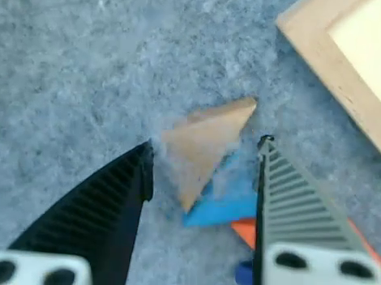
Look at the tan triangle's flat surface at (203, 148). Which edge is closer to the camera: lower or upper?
the upper edge
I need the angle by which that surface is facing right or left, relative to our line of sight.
right by 4 degrees
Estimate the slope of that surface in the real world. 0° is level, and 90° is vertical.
1 degree
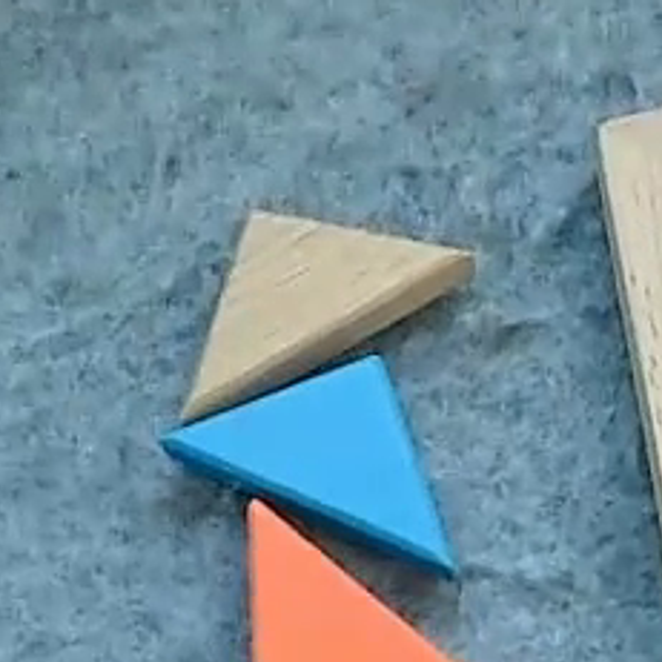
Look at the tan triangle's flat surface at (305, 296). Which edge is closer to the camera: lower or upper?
the lower edge
